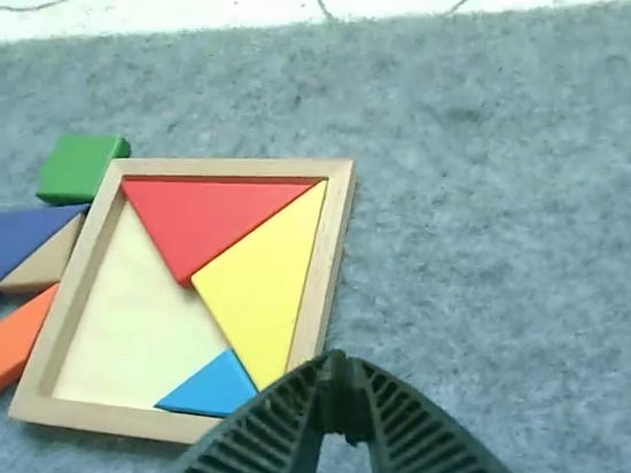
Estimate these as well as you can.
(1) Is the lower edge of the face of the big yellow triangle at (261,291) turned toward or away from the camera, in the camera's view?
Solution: Toward.
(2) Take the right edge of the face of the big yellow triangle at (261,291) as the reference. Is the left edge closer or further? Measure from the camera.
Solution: Further.
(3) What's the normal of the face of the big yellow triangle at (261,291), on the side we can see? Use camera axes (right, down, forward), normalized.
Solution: (-0.30, -0.47, -0.83)
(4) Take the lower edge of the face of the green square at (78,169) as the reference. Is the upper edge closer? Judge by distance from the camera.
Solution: Nope.
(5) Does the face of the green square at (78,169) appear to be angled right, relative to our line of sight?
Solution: Nope.
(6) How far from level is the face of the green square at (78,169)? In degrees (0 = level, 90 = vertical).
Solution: 2 deg.
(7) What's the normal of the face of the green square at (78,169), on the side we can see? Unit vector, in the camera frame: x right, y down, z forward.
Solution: (-0.29, -0.46, -0.84)
